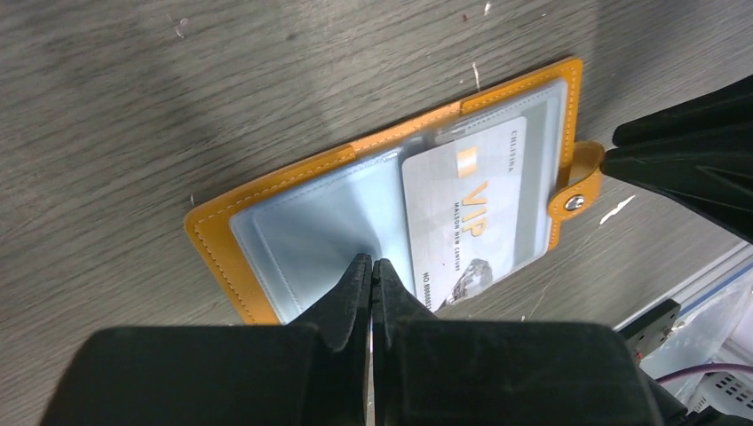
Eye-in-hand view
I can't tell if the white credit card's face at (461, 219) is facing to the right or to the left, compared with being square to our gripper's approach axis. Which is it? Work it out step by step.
Normal (right, down, forward): [0.42, 0.50, -0.76]
Fingers: [0.00, -0.76, 0.65]
Result: To the right.
